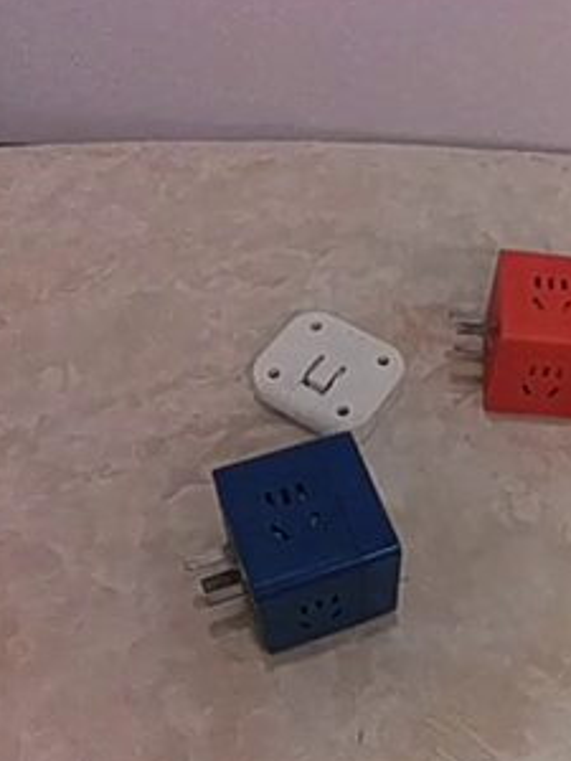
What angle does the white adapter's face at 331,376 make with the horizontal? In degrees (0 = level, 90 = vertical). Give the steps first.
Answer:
Normal (right, down, forward): [-0.05, -0.61, -0.79]
Up: [-0.04, -0.62, -0.78]
Result: 1°
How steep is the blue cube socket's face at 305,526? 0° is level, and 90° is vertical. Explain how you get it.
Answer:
Normal (right, down, forward): [-0.04, -0.61, -0.79]
Up: [-0.04, -0.62, -0.78]
Result: 1°
